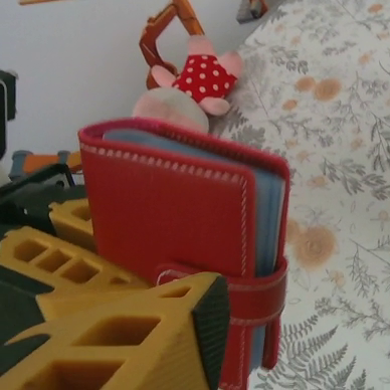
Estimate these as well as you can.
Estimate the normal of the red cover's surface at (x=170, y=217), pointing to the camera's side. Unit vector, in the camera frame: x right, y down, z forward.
[-0.51, 0.49, -0.70]

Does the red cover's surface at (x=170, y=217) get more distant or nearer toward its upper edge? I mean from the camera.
Nearer.

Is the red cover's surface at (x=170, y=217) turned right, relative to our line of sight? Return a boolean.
False

